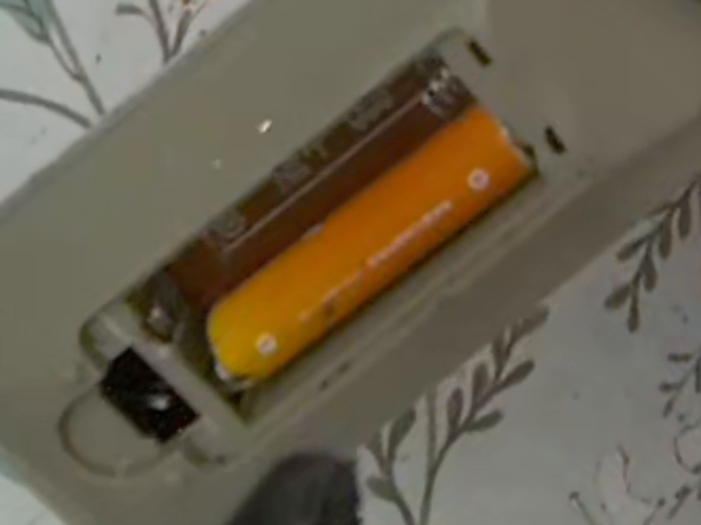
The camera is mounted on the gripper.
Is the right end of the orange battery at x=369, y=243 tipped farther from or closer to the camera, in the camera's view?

closer

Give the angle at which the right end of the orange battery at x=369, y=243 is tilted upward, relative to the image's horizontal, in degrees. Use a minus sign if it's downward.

38

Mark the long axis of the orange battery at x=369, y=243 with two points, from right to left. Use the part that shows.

x=510, y=132 and x=215, y=363

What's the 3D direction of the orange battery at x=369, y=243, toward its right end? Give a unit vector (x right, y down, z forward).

[0.76, -0.53, -0.37]

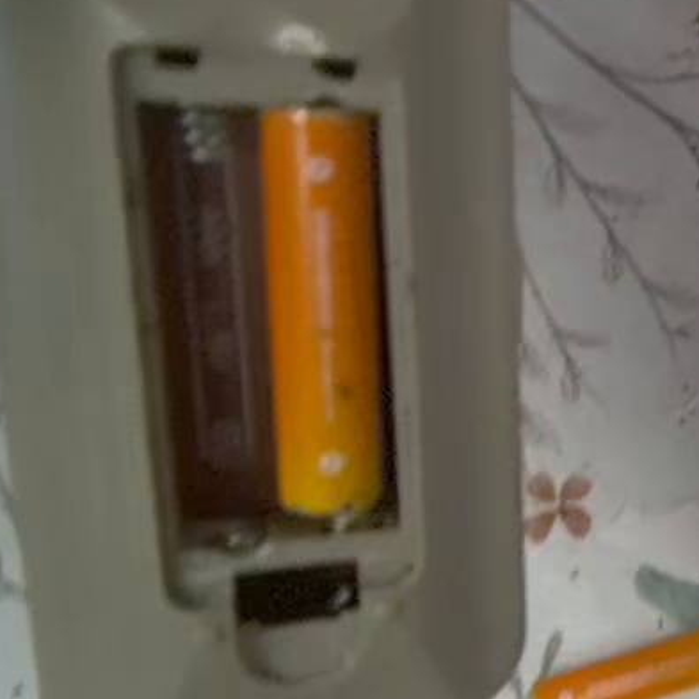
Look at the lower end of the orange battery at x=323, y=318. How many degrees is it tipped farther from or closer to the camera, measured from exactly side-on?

farther by 12 deg

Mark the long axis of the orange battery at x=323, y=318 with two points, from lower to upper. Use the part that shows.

x=332, y=522 and x=313, y=109

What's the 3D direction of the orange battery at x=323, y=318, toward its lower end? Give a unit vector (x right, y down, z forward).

[0.03, 0.97, 0.23]

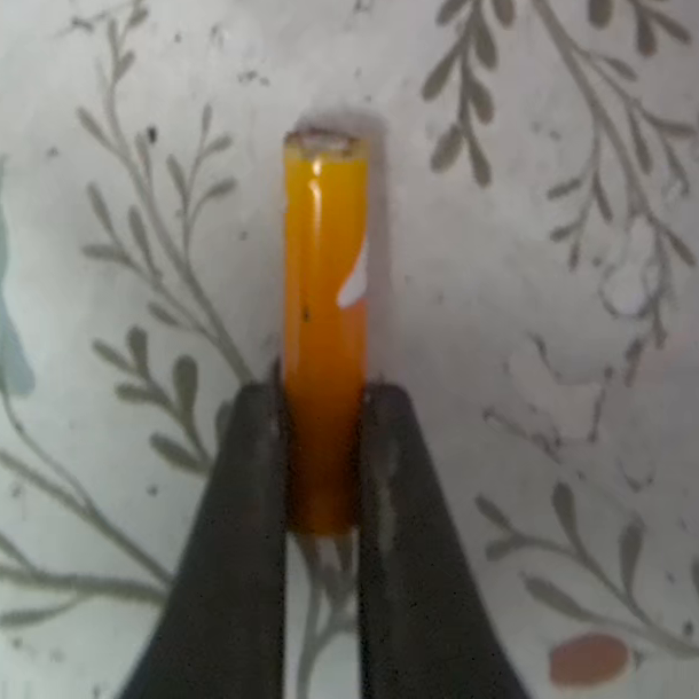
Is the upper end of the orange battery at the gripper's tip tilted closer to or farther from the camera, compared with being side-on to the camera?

closer

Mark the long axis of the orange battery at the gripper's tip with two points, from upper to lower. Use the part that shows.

x=330, y=130 and x=320, y=542

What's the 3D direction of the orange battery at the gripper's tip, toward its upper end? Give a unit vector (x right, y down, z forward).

[0.03, -0.87, -0.49]

